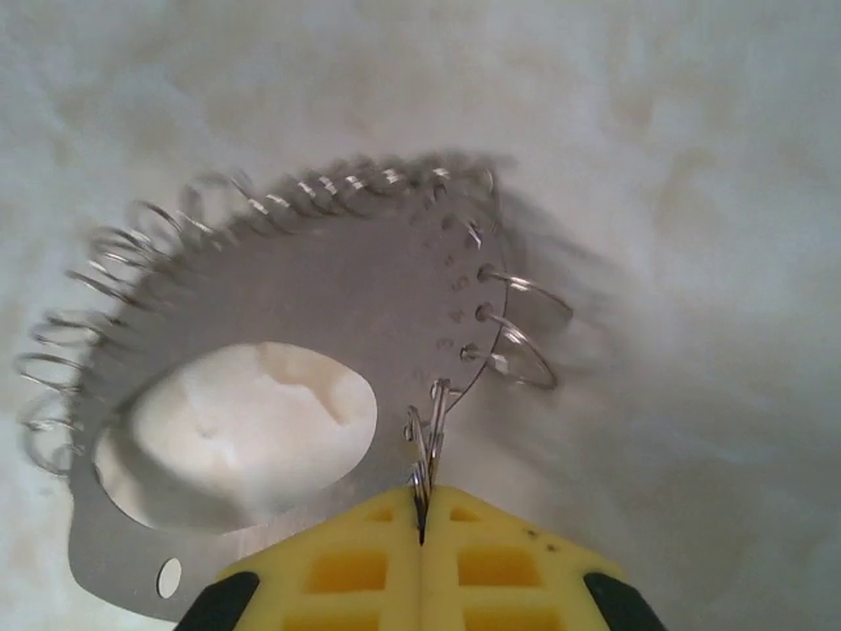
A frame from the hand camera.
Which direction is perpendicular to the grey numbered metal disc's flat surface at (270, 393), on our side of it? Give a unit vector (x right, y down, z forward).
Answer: (-0.43, -0.25, -0.87)
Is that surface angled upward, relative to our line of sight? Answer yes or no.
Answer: Yes.
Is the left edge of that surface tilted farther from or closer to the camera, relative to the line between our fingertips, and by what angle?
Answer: Farther by 26°.
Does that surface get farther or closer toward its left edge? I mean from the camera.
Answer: Farther.
